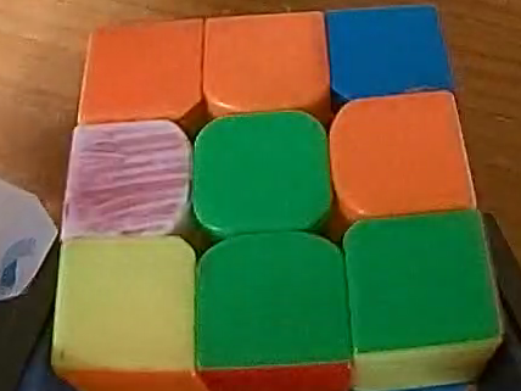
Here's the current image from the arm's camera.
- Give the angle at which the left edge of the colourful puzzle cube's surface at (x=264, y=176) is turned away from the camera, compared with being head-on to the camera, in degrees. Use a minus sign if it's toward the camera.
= 6
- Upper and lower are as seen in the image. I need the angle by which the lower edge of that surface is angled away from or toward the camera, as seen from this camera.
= 27° toward
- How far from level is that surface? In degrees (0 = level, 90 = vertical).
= 23°
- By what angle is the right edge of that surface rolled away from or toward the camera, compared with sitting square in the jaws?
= 5° toward
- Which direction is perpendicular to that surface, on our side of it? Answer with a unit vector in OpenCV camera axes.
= [-0.10, -0.43, -0.90]
